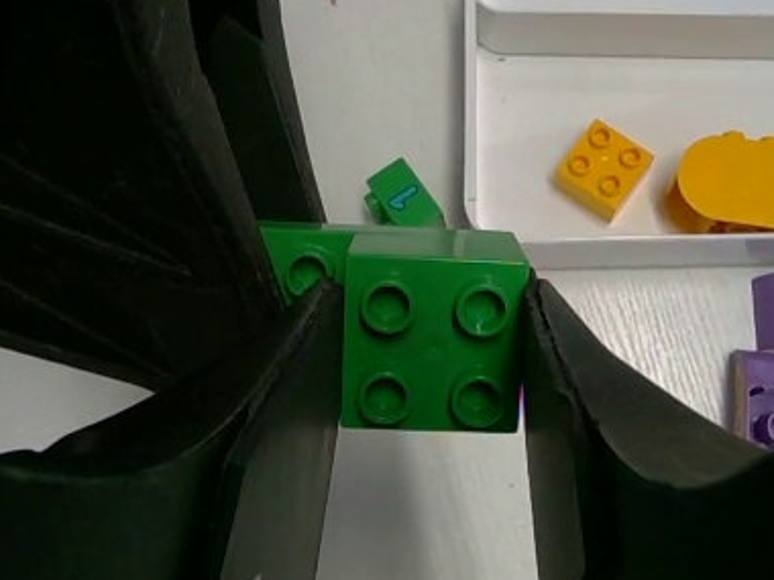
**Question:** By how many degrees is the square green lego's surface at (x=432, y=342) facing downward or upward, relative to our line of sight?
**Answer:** downward by 24°

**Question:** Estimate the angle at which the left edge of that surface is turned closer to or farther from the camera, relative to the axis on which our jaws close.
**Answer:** closer to the camera by 2°

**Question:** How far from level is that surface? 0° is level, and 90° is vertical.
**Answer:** 34°

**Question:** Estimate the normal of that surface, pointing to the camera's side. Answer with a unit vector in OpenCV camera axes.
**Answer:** (-0.06, 0.34, -0.94)

